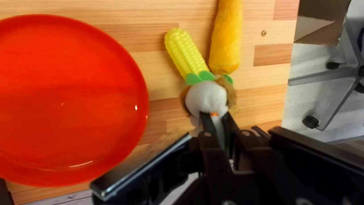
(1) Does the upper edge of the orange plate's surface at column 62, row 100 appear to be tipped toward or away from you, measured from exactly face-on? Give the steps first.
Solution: Normal (right, down, forward): [0.26, 0.29, -0.92]
Result: toward
